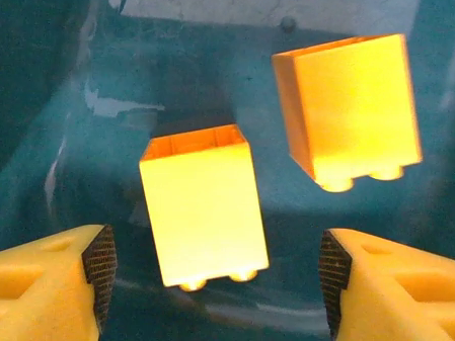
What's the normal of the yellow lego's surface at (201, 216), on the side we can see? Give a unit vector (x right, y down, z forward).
(0.07, 0.26, -0.96)
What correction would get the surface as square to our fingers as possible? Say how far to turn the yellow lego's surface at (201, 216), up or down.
Turn it 21° down
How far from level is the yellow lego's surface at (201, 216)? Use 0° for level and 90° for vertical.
1°
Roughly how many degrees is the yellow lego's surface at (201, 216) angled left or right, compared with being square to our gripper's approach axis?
3° right
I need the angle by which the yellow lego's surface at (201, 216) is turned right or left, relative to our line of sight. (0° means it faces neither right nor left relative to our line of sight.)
1° right
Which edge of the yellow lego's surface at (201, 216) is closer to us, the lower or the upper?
The upper edge
